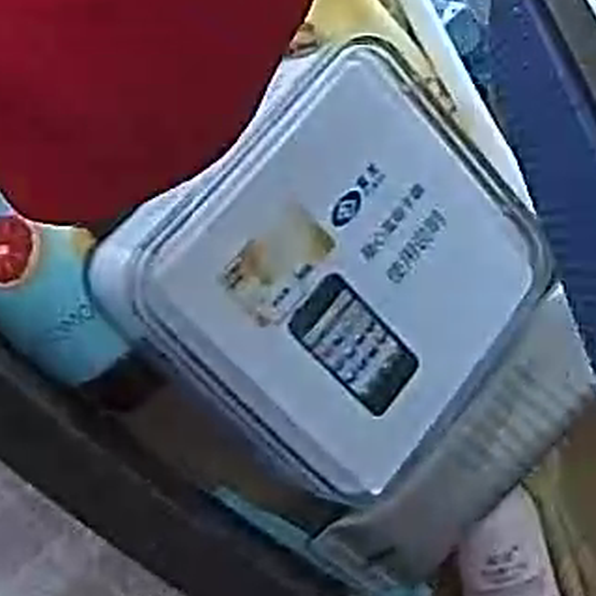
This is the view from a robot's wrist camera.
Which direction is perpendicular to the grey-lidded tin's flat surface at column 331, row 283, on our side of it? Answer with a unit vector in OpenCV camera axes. x=0.48, y=0.07, z=-0.87
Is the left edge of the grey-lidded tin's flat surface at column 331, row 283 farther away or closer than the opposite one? Closer.
